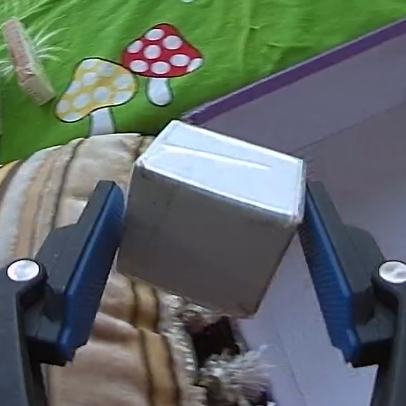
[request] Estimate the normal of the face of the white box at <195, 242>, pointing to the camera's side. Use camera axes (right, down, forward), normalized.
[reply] x=-0.29, y=0.46, z=-0.84
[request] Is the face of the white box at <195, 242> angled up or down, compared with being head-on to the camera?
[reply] down
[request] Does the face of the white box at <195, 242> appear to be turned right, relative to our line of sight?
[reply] no
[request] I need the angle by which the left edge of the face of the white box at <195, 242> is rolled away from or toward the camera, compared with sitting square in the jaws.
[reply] away from the camera by 16°
